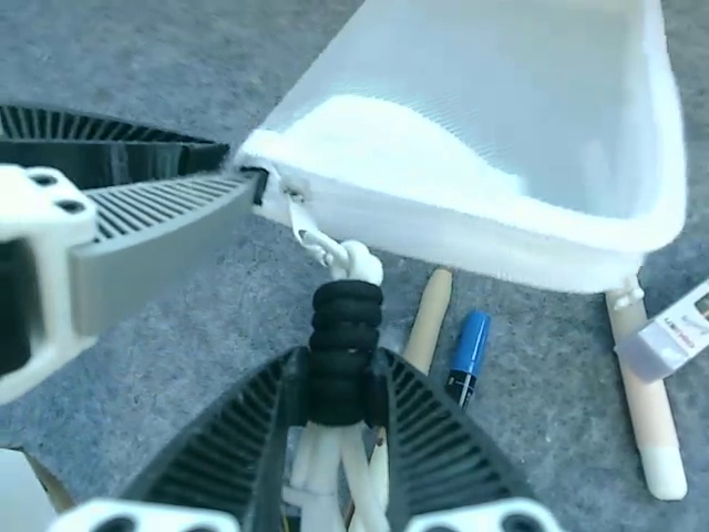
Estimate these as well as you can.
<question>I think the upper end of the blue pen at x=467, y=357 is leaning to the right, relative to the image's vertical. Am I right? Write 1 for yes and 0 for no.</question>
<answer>1</answer>
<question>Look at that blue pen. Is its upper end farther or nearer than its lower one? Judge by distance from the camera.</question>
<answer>Farther.</answer>
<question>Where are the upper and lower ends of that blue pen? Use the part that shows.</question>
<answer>x=480, y=311 and x=454, y=405</answer>
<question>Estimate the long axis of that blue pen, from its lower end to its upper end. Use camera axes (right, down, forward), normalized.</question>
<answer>(0.35, -0.84, 0.41)</answer>
